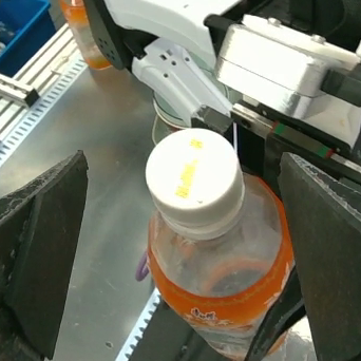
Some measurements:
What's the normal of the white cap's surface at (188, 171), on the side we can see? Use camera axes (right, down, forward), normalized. (-0.17, -0.45, -0.88)
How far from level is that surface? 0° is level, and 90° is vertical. 3°.
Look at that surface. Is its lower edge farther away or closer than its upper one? Closer.
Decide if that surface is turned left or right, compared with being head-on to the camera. Left.
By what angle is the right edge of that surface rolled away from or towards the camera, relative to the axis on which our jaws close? Towards the camera by 9°.
